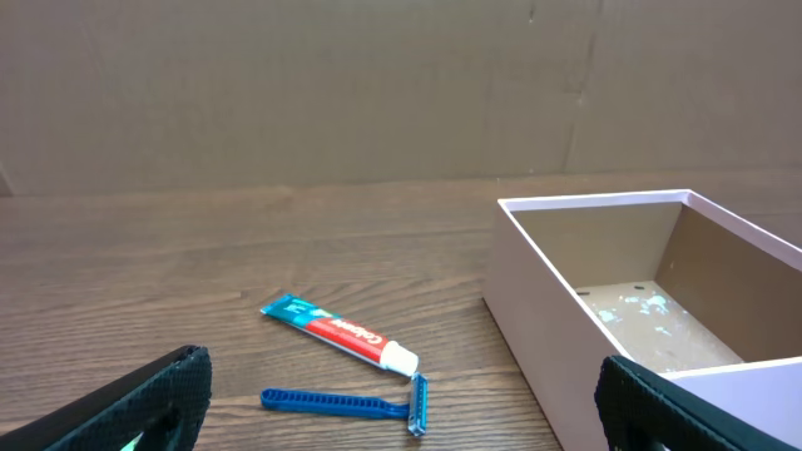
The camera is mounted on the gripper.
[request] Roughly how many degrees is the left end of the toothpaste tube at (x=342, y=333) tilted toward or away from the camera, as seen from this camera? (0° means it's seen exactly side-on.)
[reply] 34° away
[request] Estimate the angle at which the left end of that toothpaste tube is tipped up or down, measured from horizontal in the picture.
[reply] 26° up
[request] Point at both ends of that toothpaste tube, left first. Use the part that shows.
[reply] (x=267, y=297) and (x=416, y=368)
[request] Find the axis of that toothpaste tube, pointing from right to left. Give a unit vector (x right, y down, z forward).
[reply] (-0.83, -0.23, 0.50)
